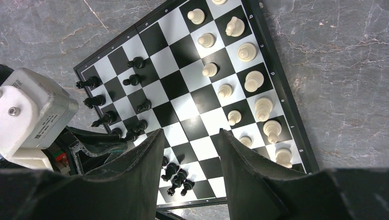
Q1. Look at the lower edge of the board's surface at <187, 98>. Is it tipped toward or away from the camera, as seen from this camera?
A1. away from the camera

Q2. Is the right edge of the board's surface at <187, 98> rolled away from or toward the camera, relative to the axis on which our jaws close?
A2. toward the camera

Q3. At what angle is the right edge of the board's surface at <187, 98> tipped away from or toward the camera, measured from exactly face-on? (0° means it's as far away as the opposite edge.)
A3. 24° toward the camera

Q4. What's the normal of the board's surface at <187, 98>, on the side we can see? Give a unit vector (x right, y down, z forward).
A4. x=-0.36, y=0.31, z=-0.88

